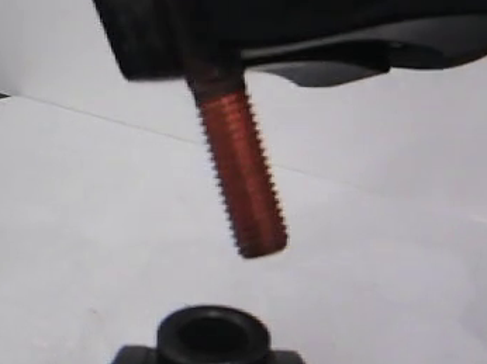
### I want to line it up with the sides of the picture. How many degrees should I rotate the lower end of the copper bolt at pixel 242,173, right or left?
Turn it left by 15 degrees.

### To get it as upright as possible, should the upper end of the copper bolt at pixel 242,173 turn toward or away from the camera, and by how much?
Turn it toward the camera by 15 degrees.

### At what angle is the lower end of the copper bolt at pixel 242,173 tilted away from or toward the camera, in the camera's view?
Away from the camera by 7 degrees.

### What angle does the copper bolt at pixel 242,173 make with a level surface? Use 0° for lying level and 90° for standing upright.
62 degrees.

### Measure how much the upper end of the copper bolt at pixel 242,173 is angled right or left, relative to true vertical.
Left by 25 degrees.

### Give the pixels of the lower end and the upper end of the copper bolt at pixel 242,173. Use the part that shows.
264,256 and 220,89

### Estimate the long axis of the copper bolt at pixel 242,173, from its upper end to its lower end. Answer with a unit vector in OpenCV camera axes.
x=0.25, y=0.96, z=0.14

